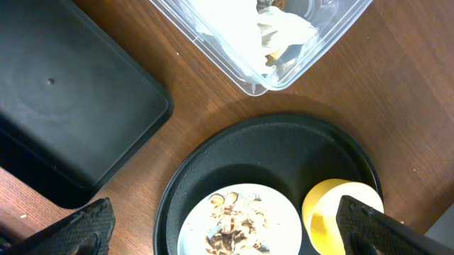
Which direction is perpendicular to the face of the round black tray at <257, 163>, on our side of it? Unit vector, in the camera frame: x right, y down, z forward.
[0.18, 0.14, -0.98]
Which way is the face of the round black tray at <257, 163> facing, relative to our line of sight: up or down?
down
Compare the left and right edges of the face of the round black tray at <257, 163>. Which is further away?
right
